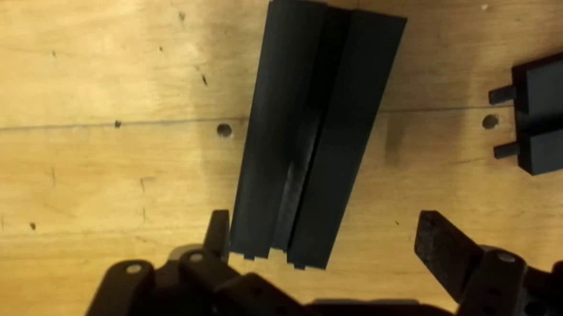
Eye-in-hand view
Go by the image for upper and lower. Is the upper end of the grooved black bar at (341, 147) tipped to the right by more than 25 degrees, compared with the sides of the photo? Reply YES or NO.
NO
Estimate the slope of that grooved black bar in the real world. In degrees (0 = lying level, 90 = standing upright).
1 degree
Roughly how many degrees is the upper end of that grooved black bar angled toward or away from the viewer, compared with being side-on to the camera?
19 degrees toward the viewer
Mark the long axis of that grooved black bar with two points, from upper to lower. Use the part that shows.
(381, 14) and (305, 267)
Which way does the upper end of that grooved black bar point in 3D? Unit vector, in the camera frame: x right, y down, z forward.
x=0.21, y=-0.91, z=-0.35
